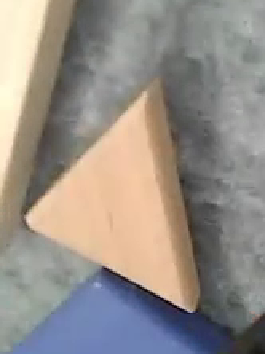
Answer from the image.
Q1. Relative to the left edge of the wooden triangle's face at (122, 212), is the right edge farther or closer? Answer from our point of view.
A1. Closer.

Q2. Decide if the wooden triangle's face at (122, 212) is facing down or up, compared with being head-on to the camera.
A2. Down.

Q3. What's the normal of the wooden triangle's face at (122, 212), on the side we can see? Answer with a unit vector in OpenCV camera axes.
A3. [-0.35, 0.48, -0.80]

